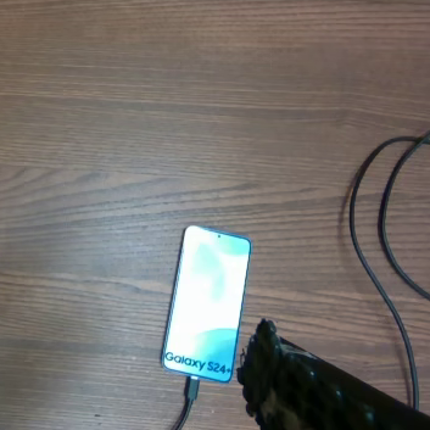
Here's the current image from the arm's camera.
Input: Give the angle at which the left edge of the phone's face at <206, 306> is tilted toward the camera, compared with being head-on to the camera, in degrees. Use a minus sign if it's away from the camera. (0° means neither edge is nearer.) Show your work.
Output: Normal (right, down, forward): x=0.33, y=-0.19, z=-0.93
Result: 18
